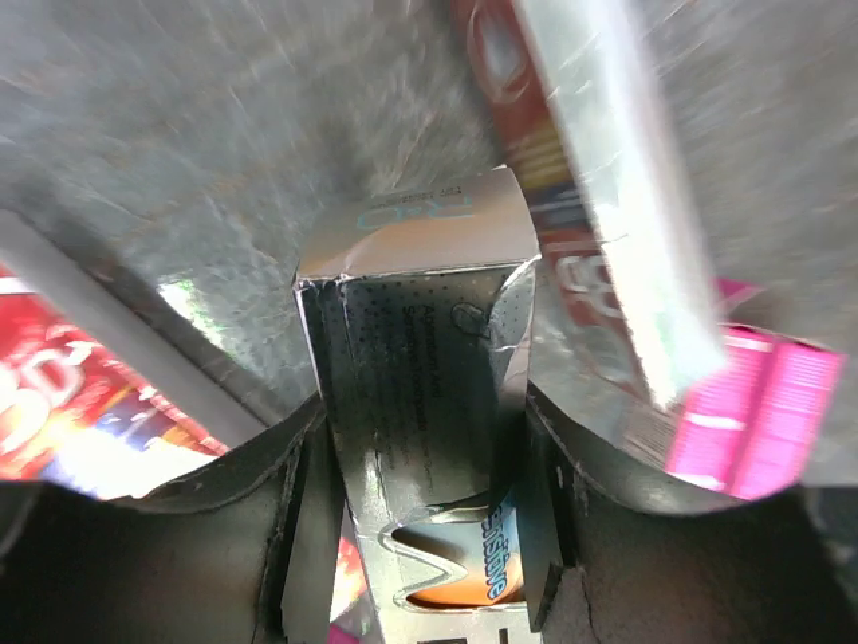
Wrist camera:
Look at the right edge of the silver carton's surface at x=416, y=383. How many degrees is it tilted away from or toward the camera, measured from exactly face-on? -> Away by 1°
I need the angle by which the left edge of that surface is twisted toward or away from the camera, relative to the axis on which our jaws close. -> Toward by 2°
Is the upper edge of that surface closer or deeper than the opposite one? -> Closer
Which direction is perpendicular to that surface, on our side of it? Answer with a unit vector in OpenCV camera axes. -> x=0.03, y=0.47, z=-0.88
